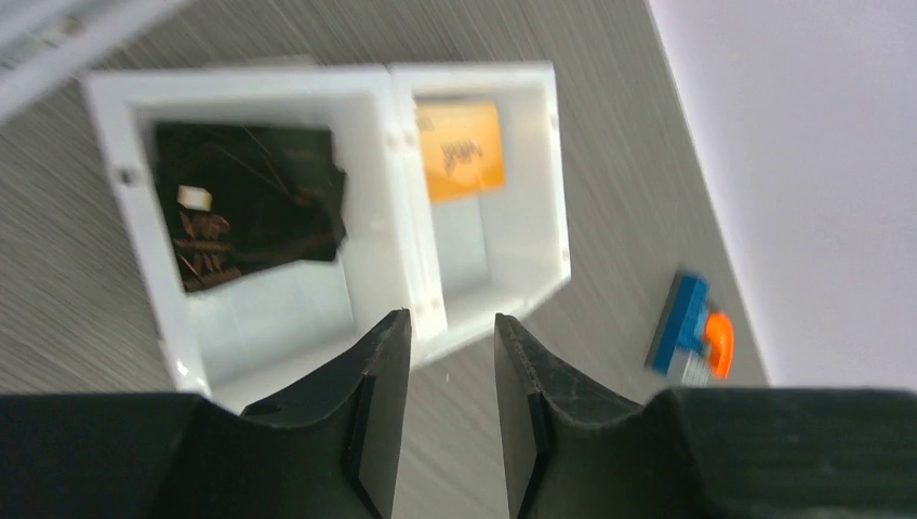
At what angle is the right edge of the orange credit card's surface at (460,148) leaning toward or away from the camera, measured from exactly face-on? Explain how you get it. Normal (right, down, forward): (0.61, 0.12, -0.79)
Result: Away from the camera by 38°
